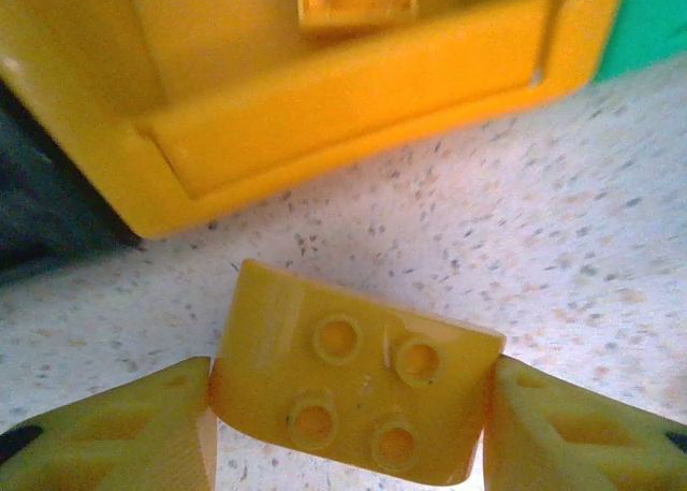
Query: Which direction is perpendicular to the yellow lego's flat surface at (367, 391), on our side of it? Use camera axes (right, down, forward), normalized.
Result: x=0.09, y=-0.04, z=-1.00
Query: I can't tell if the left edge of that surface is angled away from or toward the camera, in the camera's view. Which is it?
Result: Toward
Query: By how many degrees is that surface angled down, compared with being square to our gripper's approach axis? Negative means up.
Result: -31
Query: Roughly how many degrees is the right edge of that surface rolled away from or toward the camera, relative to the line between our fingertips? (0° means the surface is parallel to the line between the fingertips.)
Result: 6 deg away
